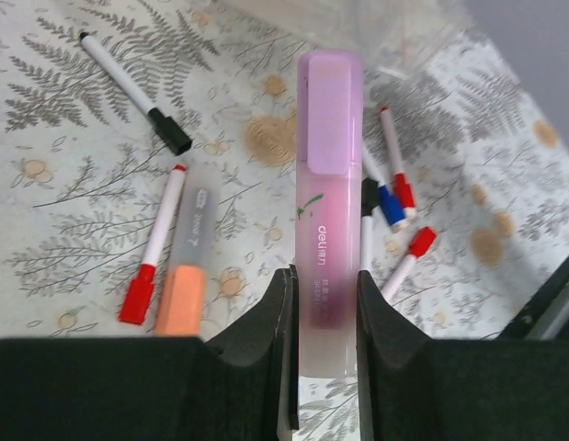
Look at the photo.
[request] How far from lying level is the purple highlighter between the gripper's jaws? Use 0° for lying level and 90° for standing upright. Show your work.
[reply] Ends: lower 325,376; upper 331,50
Axis, upper to lower (right, down, forward): (-0.01, 1.00, 0.08)
Up: (0.32, -0.37, -0.87)
Result: 26°
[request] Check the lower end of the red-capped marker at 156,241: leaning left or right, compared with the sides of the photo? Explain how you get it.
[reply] Ends: lower 130,323; upper 181,165
Result: left
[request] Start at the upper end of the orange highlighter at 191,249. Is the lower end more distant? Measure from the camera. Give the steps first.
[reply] Ends: lower 177,336; upper 205,165
Axis, upper to lower (right, down, forward): (-0.04, 0.88, -0.48)
Result: no
